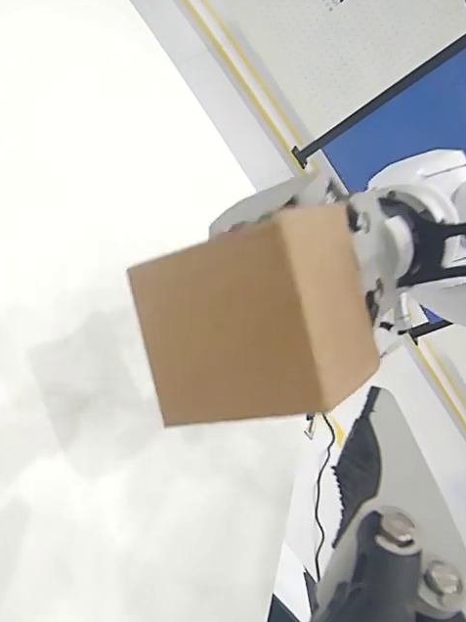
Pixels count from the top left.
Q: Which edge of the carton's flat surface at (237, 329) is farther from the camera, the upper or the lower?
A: The lower edge.
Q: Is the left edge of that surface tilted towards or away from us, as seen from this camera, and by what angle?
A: Away from us by 24 degrees.
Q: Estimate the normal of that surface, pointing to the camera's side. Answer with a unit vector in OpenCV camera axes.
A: (-0.41, 0.21, -0.89)
